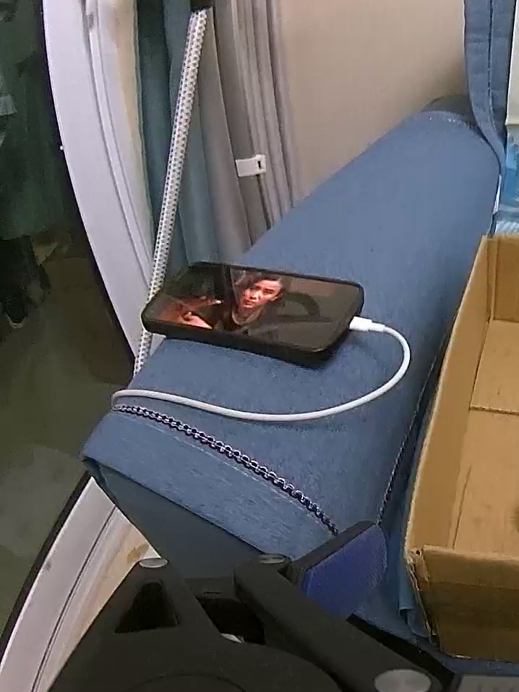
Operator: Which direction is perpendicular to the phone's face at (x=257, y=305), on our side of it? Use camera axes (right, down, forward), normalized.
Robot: x=-0.20, y=-0.75, z=-0.62
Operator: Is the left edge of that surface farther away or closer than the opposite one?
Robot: farther away
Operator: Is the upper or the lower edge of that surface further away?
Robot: upper
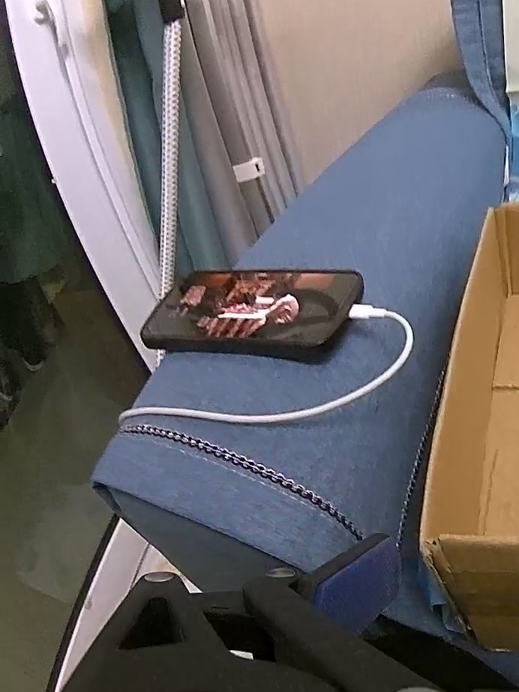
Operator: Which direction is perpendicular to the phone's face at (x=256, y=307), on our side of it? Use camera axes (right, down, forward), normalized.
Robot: x=-0.32, y=-0.74, z=-0.59
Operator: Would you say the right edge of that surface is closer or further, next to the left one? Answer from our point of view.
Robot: closer
